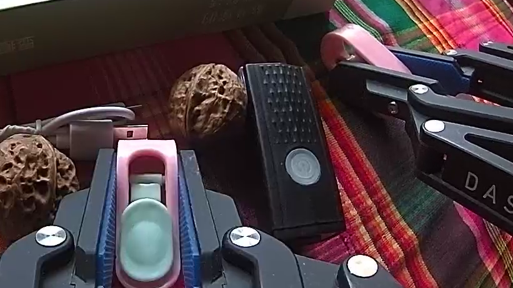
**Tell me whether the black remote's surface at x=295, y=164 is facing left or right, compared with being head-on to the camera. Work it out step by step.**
Normal (right, down, forward): [0.34, -0.45, -0.82]
Result: Right.

